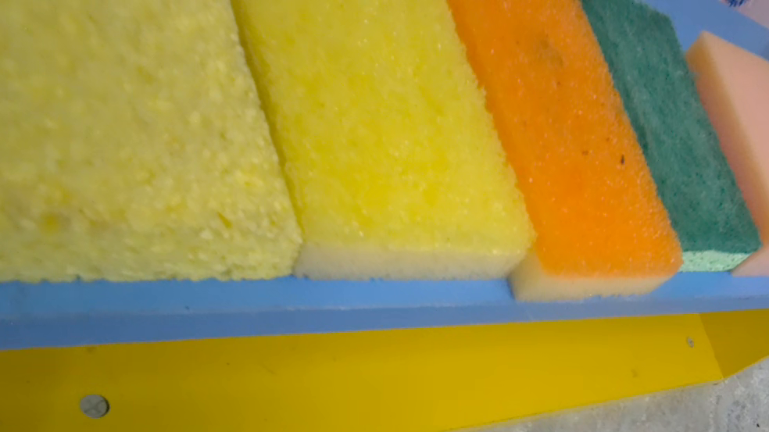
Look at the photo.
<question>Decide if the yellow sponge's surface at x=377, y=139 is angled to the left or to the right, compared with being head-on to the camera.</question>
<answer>Right.</answer>
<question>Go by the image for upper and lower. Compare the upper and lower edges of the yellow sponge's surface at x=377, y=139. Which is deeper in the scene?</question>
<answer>Upper.</answer>
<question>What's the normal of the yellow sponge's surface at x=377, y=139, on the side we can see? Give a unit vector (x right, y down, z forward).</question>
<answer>[0.35, -0.60, -0.71]</answer>
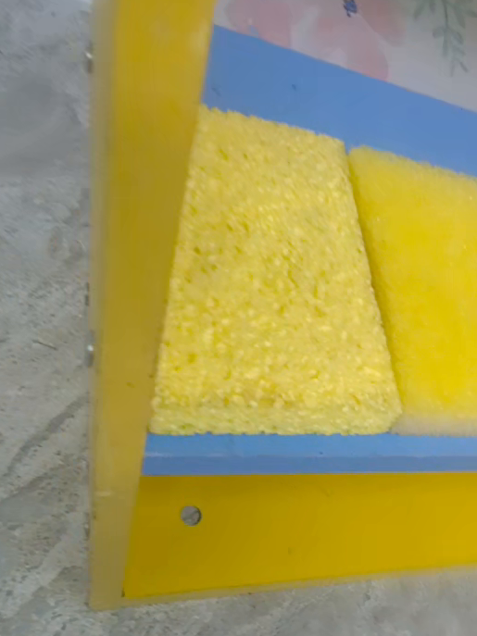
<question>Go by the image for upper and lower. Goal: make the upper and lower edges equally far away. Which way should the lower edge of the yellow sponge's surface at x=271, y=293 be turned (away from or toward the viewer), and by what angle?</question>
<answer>Turn it away from the viewer by 40 deg.</answer>
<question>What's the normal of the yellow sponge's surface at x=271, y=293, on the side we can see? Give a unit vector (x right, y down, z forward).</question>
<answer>[0.19, -0.60, -0.77]</answer>
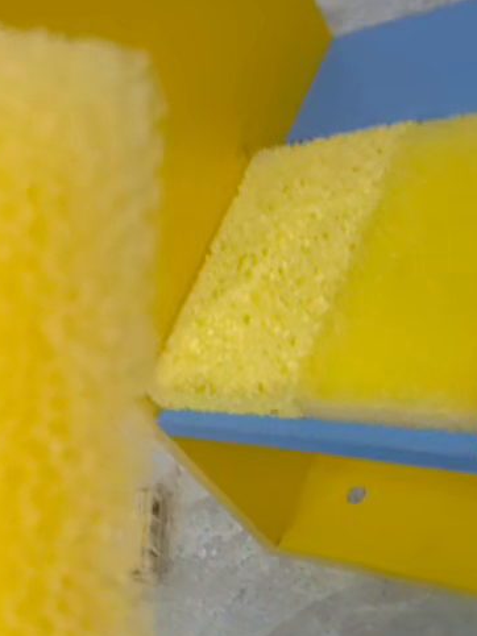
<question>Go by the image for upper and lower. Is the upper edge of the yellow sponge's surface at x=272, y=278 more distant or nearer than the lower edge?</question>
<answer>More distant.</answer>
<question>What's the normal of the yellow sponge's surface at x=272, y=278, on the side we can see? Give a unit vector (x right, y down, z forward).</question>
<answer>[-0.48, -0.56, -0.67]</answer>
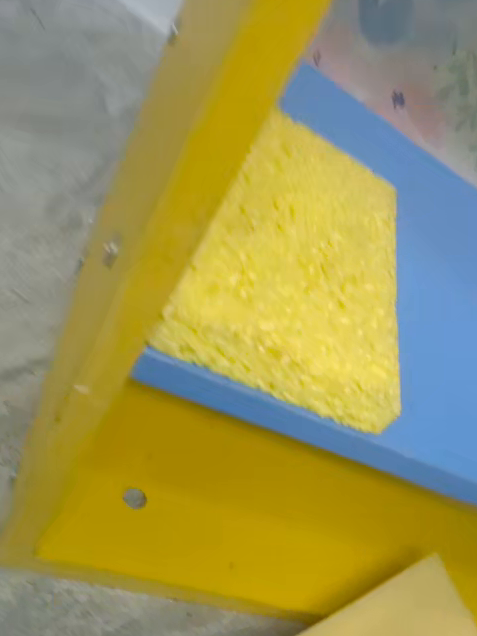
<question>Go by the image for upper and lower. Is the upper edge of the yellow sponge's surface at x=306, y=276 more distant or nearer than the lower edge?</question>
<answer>More distant.</answer>
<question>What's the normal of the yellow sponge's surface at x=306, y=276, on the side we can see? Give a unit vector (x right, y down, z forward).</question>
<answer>[0.40, -0.60, -0.69]</answer>
